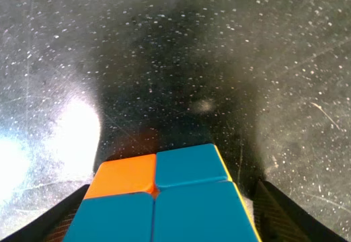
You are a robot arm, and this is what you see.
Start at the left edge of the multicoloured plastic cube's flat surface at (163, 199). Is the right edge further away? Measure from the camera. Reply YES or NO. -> NO
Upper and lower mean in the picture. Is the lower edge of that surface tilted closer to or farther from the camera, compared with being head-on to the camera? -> Closer to the camera.
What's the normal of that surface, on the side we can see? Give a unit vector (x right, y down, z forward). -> (-0.14, -0.91, -0.40)
